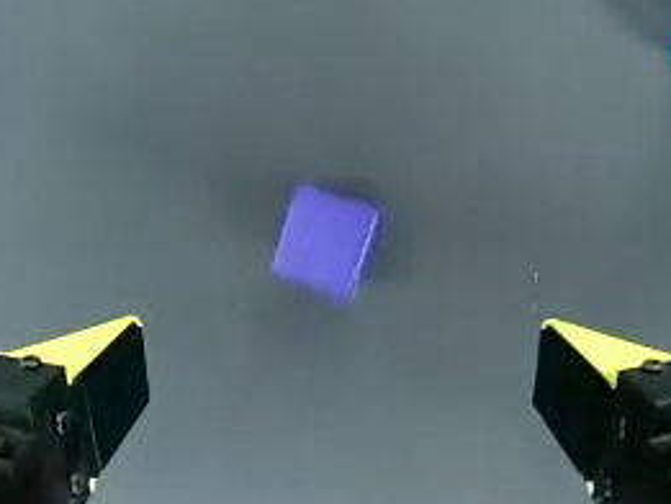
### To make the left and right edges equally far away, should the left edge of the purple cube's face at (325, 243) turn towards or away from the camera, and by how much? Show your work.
Normal (right, down, forward): x=-0.15, y=0.14, z=-0.98
Result: Turn it towards the camera by 10°

